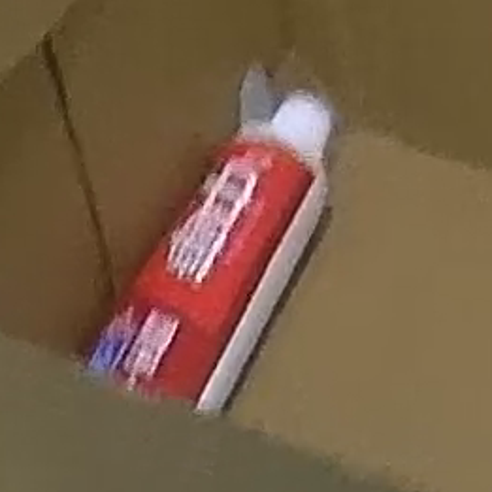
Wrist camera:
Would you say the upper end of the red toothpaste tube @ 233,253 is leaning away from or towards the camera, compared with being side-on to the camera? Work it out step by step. Ends: upper 318,100; lower 143,405
Axis, lower to upper (right, down, forward): x=0.40, y=-0.66, z=0.63
Result: Away from the camera.
